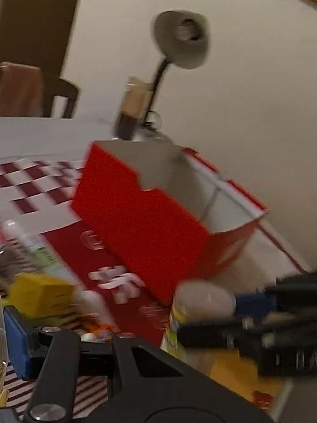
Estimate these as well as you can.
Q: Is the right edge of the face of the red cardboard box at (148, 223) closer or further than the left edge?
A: closer
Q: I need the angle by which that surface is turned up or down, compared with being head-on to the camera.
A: down by 9°
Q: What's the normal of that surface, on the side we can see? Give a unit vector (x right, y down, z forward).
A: x=-0.53, y=0.11, z=-0.84
